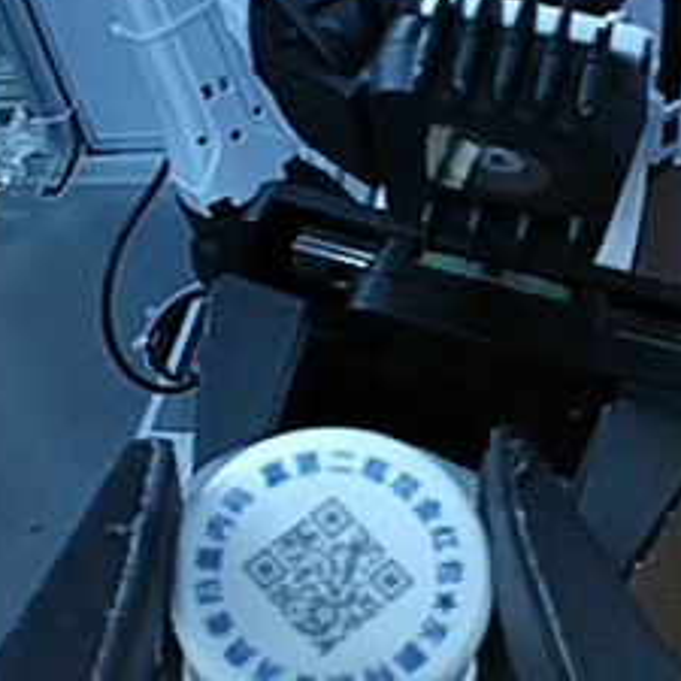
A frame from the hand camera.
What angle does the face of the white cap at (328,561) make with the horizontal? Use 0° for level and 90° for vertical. 25°
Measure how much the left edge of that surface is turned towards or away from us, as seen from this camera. Away from us by 3°
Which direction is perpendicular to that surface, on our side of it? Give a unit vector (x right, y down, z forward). (-0.05, -0.30, -0.95)
